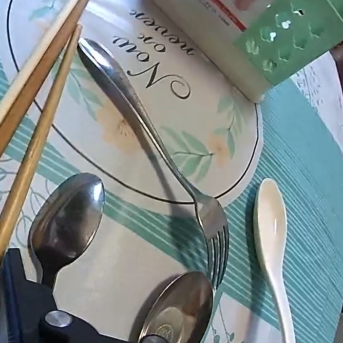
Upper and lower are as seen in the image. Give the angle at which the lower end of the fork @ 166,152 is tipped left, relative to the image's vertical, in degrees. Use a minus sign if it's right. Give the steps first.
Ends: lower 236,275; upper 77,41
Result: -34

